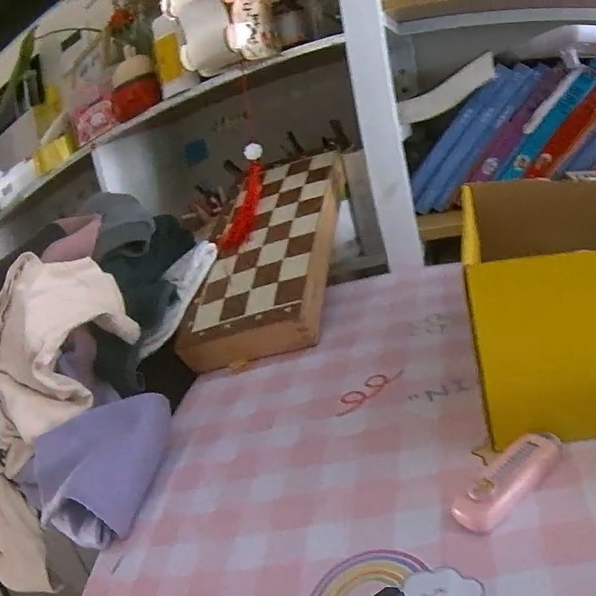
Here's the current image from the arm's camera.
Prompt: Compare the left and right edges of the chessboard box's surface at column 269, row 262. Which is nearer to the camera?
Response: right

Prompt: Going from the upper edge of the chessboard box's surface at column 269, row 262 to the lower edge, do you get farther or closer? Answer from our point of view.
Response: closer

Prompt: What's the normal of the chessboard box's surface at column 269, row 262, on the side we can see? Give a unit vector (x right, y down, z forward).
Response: [-0.40, -0.63, -0.66]

